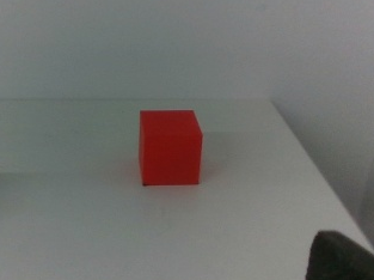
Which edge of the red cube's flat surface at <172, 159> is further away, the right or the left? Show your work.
Normal (right, down, forward): x=0.15, y=0.48, z=-0.86
Result: the right edge
